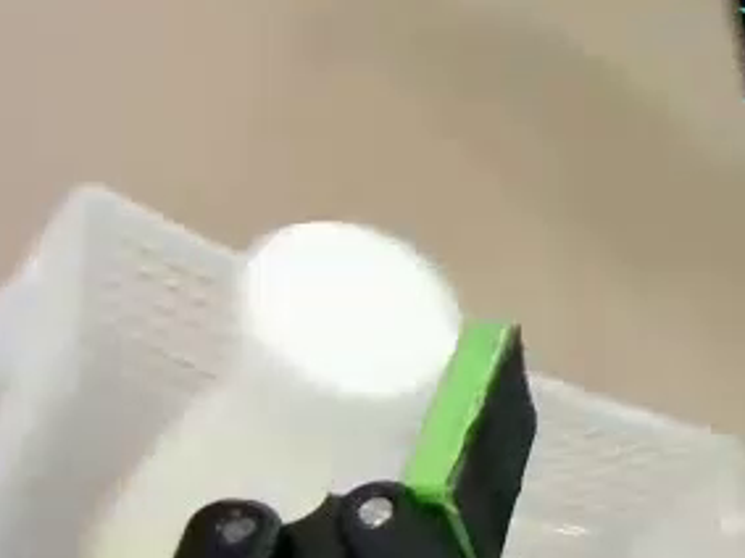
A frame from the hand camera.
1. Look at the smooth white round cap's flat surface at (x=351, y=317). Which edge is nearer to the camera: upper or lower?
lower
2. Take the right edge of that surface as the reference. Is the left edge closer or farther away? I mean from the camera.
closer
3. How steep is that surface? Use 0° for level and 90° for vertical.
3 degrees
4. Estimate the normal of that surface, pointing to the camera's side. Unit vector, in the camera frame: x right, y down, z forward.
x=0.36, y=-0.63, z=-0.68
